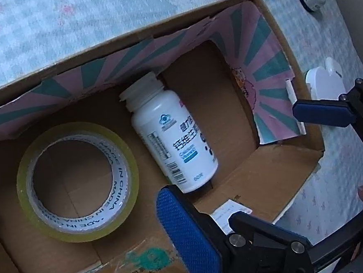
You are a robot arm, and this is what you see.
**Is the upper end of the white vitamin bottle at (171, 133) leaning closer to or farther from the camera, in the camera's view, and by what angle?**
Closer by 8 degrees

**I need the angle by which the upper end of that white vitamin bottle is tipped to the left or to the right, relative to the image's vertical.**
Left by 34 degrees

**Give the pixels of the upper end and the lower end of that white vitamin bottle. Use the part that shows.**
(134, 82) and (204, 185)

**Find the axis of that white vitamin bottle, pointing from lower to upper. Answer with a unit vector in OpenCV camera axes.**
(-0.57, -0.80, -0.16)

